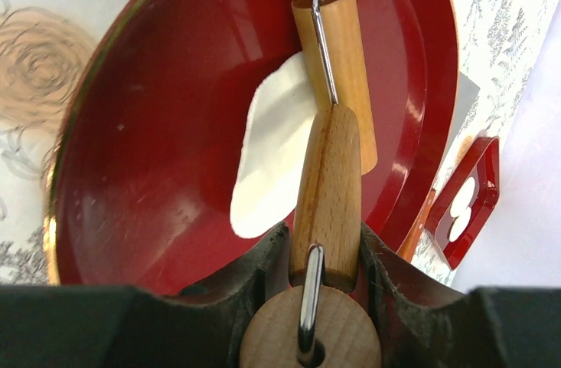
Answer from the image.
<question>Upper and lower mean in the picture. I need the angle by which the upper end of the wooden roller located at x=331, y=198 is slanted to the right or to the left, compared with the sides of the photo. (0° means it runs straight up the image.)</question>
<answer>To the right by 1°.</answer>
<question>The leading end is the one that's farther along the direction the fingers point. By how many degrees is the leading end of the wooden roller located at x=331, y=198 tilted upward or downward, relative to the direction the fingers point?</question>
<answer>Downward by 2°.</answer>
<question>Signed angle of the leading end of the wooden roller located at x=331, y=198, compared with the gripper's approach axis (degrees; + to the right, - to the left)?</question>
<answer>2</answer>
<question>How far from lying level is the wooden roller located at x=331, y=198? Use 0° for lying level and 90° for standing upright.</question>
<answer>42°.</answer>
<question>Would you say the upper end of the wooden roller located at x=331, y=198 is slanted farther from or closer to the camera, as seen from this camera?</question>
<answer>Farther from the camera.</answer>
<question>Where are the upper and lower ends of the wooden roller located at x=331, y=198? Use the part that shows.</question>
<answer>x=333, y=105 and x=328, y=292</answer>
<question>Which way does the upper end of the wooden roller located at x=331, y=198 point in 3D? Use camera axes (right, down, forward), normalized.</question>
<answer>[0.12, -0.74, 0.66]</answer>
